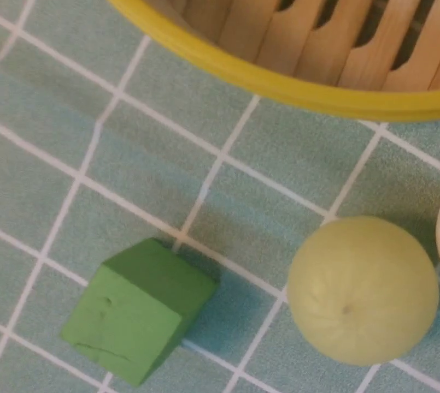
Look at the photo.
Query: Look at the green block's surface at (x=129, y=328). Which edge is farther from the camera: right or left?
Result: left
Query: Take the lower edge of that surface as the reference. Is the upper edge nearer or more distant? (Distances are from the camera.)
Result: nearer
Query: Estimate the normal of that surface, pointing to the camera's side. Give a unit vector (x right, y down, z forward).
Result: (-0.37, 0.11, -0.92)
